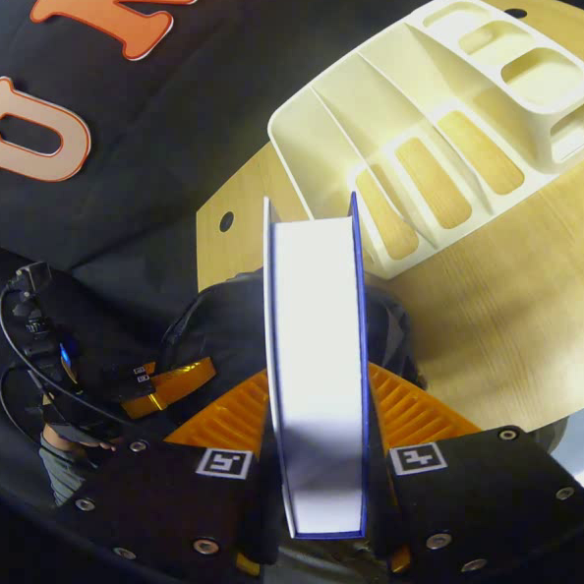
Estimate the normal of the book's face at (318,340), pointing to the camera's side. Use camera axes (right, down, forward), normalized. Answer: x=-0.11, y=-0.05, z=-0.99
